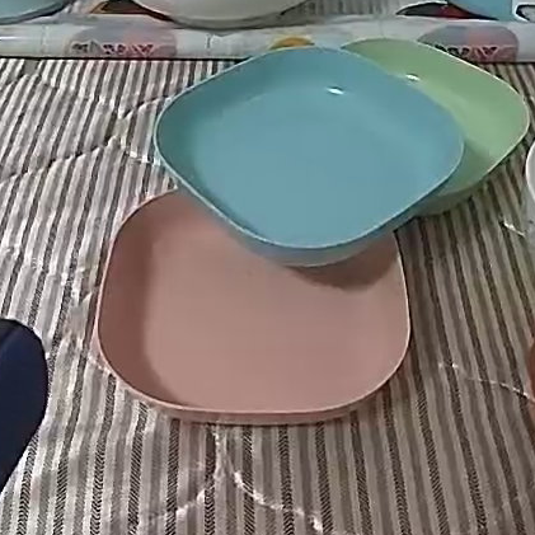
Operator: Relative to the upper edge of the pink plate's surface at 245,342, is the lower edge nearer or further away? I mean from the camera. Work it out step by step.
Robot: Normal (right, down, forward): (-0.01, -0.65, -0.76)
Result: Nearer
